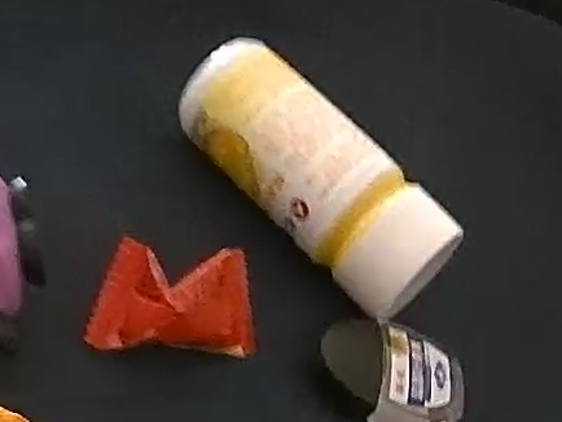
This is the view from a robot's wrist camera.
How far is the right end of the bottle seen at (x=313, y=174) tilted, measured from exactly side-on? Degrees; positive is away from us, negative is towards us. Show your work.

Ends: right (x=423, y=287); left (x=199, y=66)
Axis, left to right (right, down, forward): x=0.68, y=0.68, z=-0.27
Result: -16

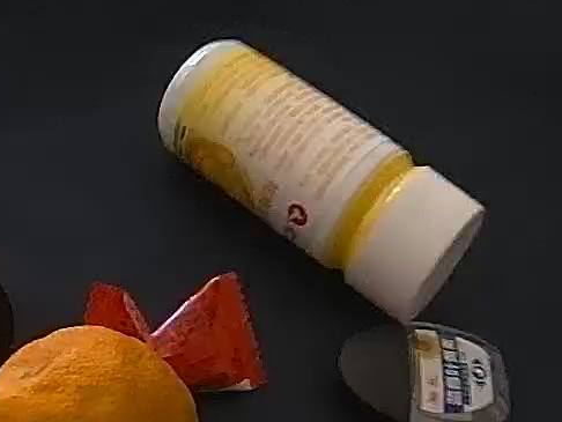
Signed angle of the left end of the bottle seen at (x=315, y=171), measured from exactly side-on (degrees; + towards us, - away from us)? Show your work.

Ends: left (x=176, y=73); right (x=449, y=273)
Axis, right to left (right, down, forward): x=-0.76, y=-0.57, z=0.31
Result: -18

